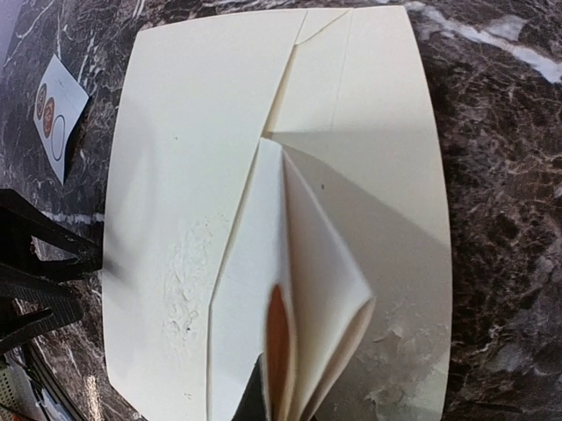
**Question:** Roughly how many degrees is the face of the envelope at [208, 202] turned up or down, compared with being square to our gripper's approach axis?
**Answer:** Up by 23°.

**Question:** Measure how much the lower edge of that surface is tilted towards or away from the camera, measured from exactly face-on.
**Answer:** Away by 2°.

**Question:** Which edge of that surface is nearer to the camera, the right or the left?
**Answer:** Right.

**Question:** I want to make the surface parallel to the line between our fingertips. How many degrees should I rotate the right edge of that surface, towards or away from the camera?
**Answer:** Turn it away from the camera by 29°.

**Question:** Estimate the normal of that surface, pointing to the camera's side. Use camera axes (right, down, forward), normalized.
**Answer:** x=-0.47, y=0.04, z=-0.88

